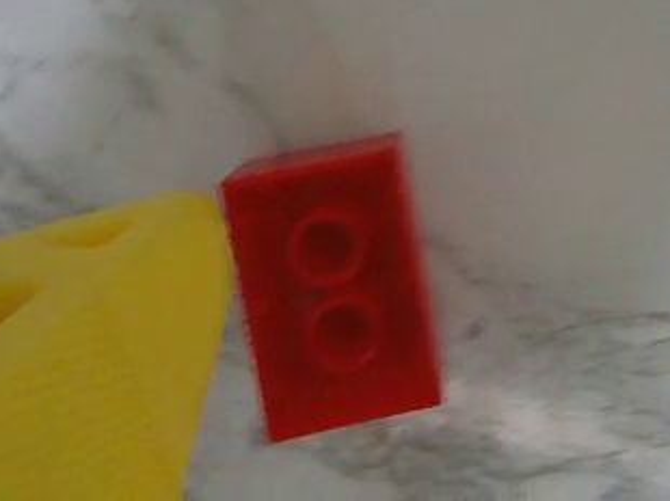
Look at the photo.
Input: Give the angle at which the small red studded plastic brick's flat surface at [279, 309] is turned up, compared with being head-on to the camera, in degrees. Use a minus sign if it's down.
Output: -20
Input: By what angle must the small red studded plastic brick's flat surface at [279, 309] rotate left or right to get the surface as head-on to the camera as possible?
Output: turn it 9° right
